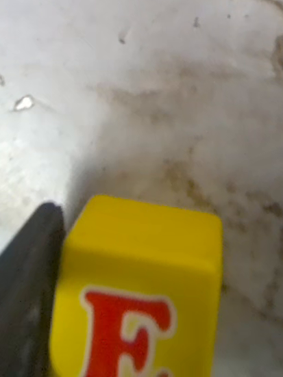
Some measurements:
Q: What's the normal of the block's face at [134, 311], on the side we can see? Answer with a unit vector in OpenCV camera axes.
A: x=-0.15, y=0.30, z=-0.94
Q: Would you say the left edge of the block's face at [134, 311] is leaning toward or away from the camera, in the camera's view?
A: away from the camera
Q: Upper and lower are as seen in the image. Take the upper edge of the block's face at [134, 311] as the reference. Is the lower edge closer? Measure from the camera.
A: nope
